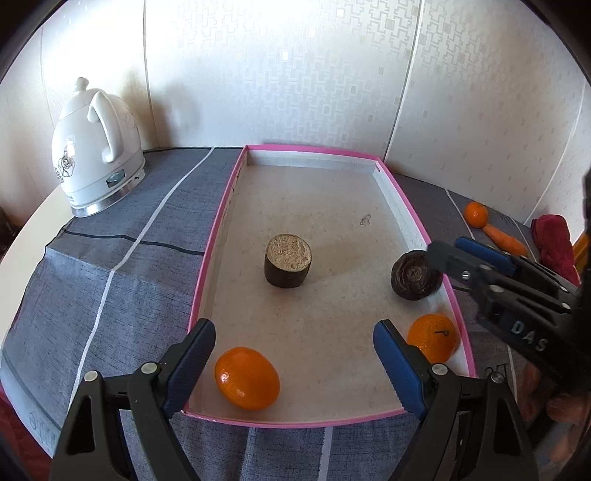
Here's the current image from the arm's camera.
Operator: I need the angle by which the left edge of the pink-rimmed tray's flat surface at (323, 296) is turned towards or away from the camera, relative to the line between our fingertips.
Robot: towards the camera by 4 degrees
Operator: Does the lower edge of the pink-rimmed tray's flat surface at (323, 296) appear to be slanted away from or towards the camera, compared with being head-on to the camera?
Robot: towards the camera
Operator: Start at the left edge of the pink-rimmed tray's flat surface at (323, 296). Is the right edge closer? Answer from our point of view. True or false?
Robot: false
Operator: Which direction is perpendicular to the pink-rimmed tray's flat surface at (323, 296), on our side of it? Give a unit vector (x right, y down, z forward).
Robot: (0.09, -0.68, -0.73)
